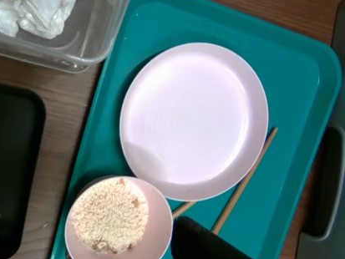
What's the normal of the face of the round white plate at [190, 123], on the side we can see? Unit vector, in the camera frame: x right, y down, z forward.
[0.45, 0.12, -0.88]
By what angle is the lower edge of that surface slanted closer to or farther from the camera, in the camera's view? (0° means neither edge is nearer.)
6 deg farther
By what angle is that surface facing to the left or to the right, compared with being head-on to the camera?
30 deg right
